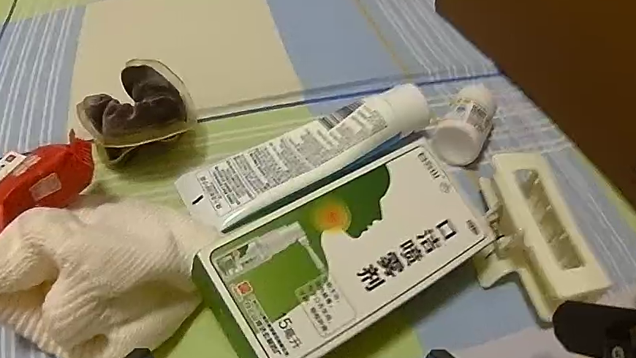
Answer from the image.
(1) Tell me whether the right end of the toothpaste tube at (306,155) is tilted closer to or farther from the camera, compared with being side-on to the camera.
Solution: farther
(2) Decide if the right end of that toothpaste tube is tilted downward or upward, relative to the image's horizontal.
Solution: up
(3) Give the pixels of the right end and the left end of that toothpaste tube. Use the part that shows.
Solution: (426,99) and (188,213)
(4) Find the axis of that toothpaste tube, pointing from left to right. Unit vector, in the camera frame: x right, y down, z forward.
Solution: x=0.88, y=-0.43, z=0.20
